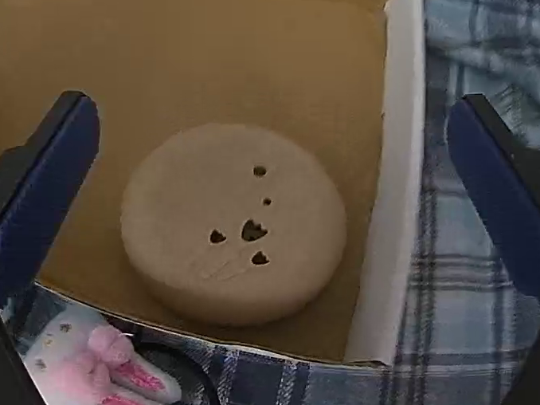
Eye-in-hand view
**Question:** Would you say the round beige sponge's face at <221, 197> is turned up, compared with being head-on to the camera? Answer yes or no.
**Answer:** Yes.

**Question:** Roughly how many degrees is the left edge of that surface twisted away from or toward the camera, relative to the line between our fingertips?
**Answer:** 4 degrees toward the camera.

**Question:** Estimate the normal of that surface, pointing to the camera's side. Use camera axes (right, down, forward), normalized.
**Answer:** x=0.07, y=-0.37, z=-0.93

